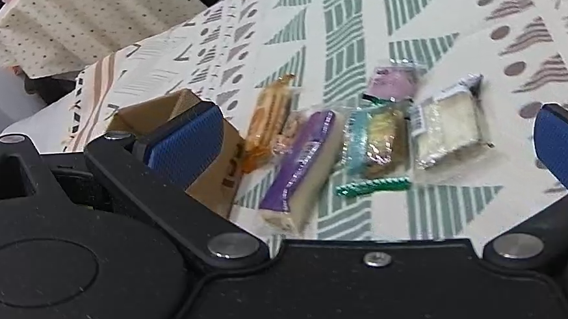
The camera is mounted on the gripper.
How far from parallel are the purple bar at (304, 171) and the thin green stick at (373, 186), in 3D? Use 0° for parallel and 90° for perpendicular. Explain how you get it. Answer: Ends: upper (334, 109); lower (275, 232)
Axis, lower to upper (right, down, forward): [0.43, -0.86, 0.26]
Other ends: right (411, 181); left (335, 190)
Other axis, left to right: [0.79, -0.11, -0.60]
Result: 74°
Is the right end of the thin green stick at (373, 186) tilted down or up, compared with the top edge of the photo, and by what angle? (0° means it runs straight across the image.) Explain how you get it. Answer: Ends: right (411, 181); left (335, 190)
Result: up by 7°
